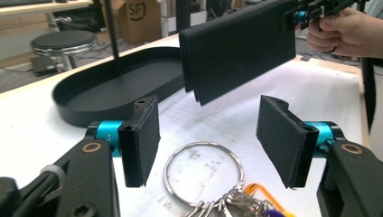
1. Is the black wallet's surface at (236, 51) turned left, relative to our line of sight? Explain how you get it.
Normal (right, down, forward): [0.40, 0.32, -0.86]
Result: no
